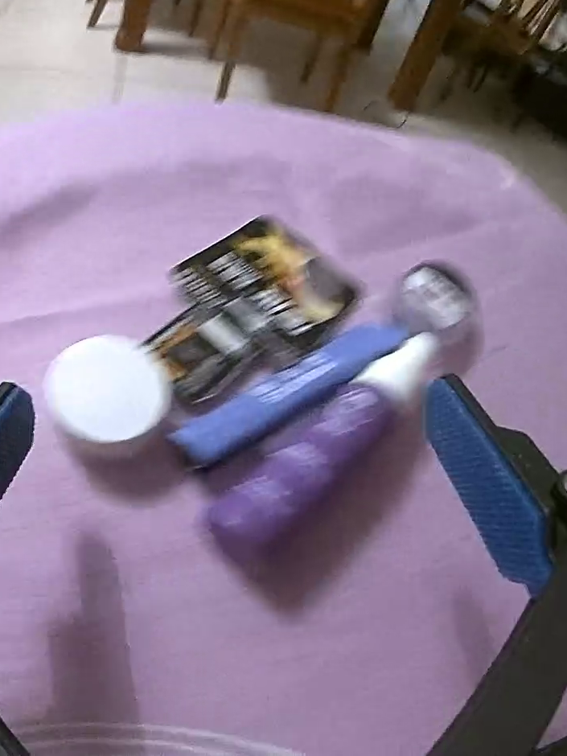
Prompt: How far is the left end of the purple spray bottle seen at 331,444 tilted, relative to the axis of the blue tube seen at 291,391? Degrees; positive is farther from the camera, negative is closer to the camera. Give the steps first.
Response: Ends: left 219,544; right 434,335
Axis, right to left (right, down, forward): [-0.64, 0.49, -0.59]
Other ends: left 179,457; right 399,320
Other axis, right to left: [-0.73, 0.44, -0.53]
Result: -3

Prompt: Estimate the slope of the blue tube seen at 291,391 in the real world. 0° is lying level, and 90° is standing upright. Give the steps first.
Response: Ends: right 399,320; left 179,457
Axis, left to right (right, down, forward): [0.73, -0.44, 0.53]
Up: [0.33, -0.48, -0.81]
Result: 1 degree.

